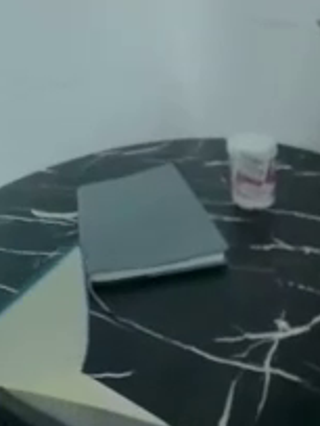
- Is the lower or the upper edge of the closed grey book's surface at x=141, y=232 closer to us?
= the lower edge
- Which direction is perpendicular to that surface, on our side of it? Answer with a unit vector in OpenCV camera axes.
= x=-0.11, y=-0.84, z=-0.53
